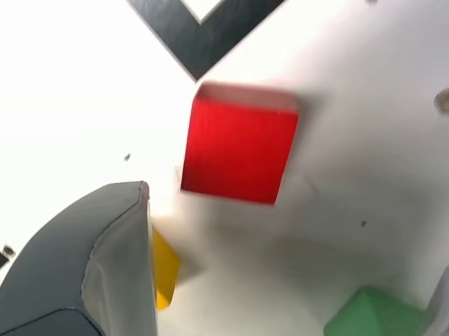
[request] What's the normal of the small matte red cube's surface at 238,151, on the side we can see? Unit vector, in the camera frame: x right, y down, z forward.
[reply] x=-0.02, y=0.38, z=-0.92
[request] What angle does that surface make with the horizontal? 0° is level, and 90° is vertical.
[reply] 2 degrees
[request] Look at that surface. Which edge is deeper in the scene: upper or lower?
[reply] lower
